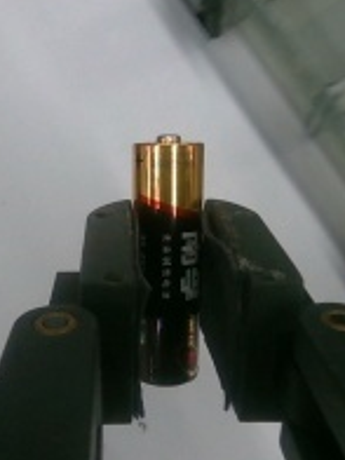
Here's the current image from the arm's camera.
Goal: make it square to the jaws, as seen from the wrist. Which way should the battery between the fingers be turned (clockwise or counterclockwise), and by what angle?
Turn it CW by 3 degrees.
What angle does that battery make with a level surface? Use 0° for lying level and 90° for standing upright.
12 degrees.
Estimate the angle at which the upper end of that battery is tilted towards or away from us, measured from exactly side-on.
Towards by 10 degrees.
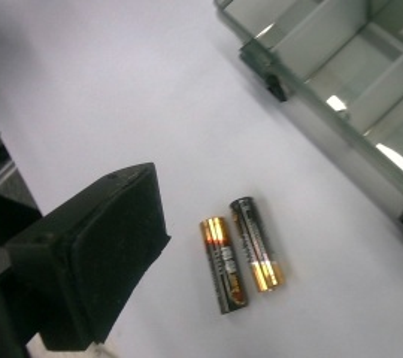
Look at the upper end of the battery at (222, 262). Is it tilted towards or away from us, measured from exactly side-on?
Away.
